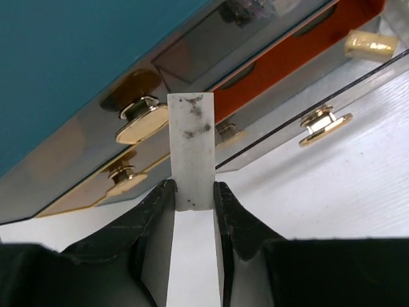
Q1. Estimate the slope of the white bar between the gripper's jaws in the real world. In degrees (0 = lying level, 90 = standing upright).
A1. 16°

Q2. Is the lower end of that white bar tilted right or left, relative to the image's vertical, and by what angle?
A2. Right by 2°

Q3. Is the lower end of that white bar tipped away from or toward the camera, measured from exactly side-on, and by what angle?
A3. Away by 16°

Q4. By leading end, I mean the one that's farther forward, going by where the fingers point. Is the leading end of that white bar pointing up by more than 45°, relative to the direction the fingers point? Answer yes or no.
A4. Yes

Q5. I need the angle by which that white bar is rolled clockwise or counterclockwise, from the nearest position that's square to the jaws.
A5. Counterclockwise by 1°

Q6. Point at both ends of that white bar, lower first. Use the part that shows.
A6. column 195, row 210 and column 190, row 93

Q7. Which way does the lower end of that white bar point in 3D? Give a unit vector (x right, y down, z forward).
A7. [0.03, 0.96, 0.27]

